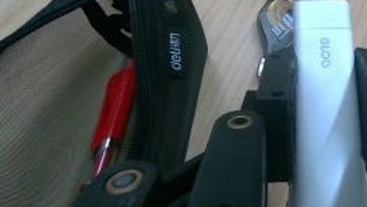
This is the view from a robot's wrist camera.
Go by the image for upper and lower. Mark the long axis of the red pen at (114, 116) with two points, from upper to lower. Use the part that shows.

(129, 60) and (97, 178)

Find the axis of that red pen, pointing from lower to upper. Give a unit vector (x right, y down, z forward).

(0.13, -0.93, 0.34)

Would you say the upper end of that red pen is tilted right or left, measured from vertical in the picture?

Right.

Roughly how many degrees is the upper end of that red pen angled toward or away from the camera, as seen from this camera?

Away by 17°.

